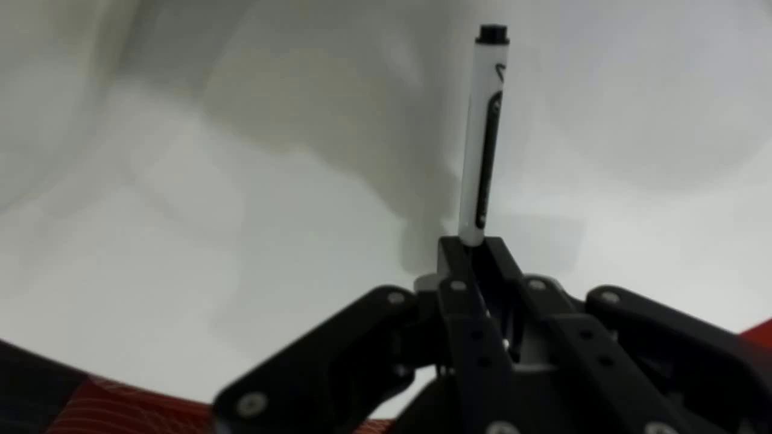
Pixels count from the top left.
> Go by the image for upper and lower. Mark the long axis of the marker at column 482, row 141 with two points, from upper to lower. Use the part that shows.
column 493, row 25 and column 471, row 246
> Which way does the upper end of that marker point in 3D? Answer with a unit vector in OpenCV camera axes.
[-0.02, -0.85, -0.53]
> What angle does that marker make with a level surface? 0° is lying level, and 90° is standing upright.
0 degrees
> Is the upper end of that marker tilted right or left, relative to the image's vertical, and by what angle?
right by 6 degrees
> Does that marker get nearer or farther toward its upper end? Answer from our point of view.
nearer
